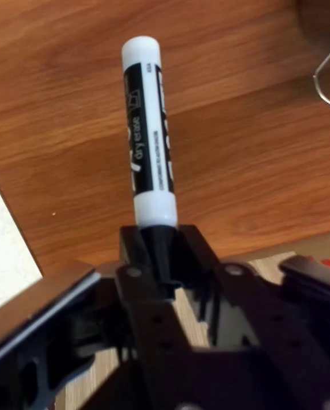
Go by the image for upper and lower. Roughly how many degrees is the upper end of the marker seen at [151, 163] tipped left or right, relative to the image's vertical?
Left by 5°
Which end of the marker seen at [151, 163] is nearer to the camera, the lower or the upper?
The lower end
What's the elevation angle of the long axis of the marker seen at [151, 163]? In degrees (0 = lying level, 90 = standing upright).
50°
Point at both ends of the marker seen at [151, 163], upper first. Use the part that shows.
[141, 36] and [161, 283]
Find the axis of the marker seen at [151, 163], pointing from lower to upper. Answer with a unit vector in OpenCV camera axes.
[-0.09, -0.96, 0.27]
